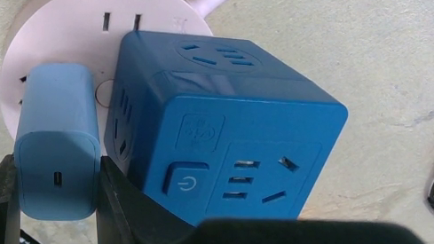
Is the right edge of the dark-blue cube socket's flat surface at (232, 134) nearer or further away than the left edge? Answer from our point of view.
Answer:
Further away
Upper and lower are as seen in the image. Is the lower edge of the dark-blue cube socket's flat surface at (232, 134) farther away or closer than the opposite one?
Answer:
Farther away
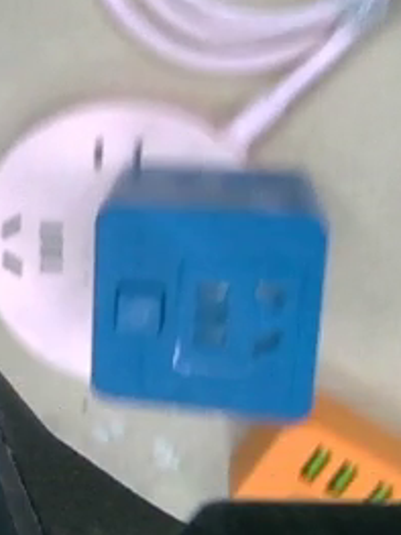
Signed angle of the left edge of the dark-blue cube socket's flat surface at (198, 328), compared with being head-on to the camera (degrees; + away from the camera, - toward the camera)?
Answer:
2
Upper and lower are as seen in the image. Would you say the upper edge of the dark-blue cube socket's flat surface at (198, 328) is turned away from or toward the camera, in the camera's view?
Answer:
Toward
